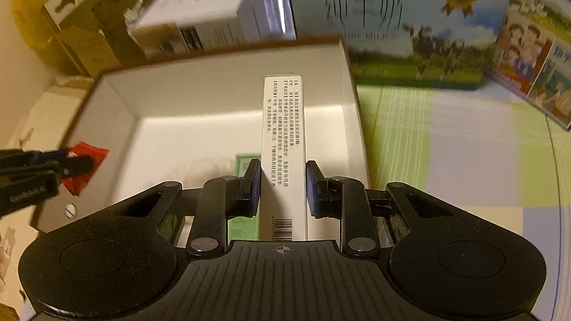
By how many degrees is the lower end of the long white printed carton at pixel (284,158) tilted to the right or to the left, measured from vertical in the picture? 1° to the right
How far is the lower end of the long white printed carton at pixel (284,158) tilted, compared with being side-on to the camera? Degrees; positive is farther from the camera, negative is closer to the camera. -24
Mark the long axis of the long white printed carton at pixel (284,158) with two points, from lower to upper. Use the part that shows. (286,241) and (283,75)
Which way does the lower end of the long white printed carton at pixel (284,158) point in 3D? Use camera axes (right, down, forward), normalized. x=0.02, y=0.93, z=-0.36
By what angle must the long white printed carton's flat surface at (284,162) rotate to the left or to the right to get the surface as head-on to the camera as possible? turn it 4° to the right
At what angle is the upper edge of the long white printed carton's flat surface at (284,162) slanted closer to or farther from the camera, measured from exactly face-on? 20° farther from the camera
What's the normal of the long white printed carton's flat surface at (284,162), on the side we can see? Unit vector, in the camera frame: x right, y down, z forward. x=-0.07, y=-0.35, z=-0.93
